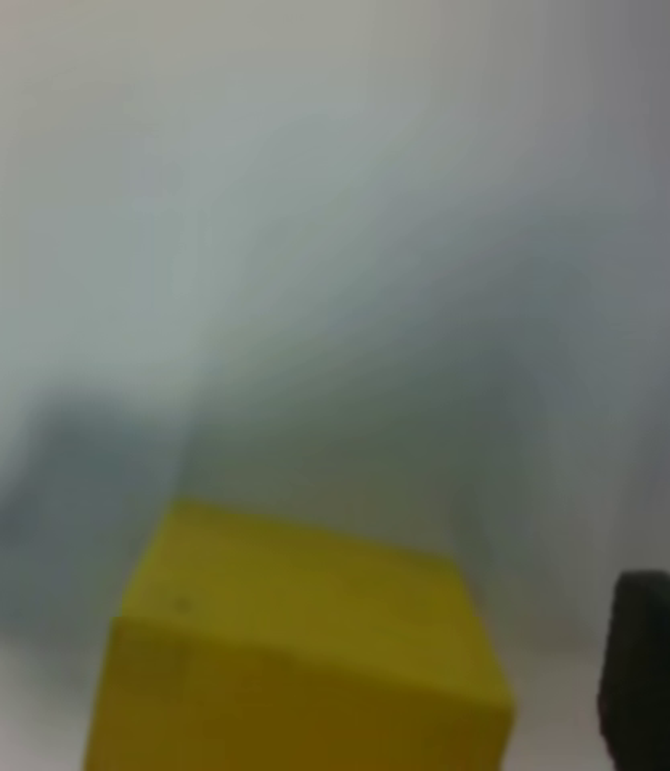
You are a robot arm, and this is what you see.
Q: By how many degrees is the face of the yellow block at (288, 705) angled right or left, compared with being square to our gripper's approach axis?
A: left by 6 degrees
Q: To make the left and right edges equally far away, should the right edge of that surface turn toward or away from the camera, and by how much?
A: 0 degrees
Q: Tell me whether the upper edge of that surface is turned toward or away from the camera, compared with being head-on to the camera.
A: toward
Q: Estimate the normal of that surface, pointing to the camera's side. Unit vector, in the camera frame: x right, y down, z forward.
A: [0.05, 0.11, -0.99]
